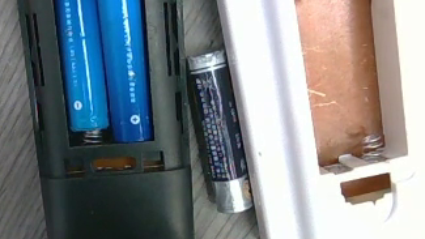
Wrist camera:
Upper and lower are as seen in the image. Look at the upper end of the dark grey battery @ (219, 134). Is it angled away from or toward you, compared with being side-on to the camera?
toward
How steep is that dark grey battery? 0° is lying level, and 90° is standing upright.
0°
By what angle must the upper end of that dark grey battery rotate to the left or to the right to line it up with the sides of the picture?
turn it 11° right
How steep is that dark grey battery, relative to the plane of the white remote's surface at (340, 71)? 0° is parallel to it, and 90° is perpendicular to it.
3°
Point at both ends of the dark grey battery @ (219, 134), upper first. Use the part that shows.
(204, 53) and (234, 213)
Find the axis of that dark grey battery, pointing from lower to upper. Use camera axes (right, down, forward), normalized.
[-0.20, -0.97, -0.14]
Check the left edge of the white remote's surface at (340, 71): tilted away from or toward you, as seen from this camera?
toward
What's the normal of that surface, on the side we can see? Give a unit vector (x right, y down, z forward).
[0.19, 0.15, -0.97]
